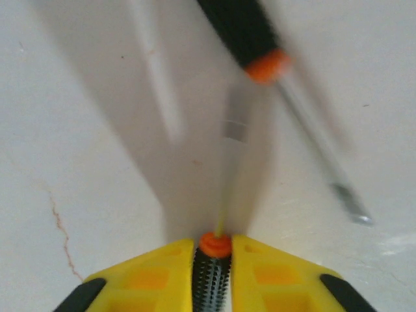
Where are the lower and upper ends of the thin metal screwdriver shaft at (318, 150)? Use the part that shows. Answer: (365, 226) and (276, 82)
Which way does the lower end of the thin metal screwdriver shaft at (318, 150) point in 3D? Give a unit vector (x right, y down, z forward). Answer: x=0.56, y=0.82, z=0.10
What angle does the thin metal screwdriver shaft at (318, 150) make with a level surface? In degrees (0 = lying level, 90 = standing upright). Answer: 0°.
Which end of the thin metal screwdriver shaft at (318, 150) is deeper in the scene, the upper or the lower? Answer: Lower.
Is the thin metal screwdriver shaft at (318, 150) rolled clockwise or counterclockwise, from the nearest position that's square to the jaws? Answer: Counterclockwise.
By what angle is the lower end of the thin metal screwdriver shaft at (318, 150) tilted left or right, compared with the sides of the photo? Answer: 32° right.
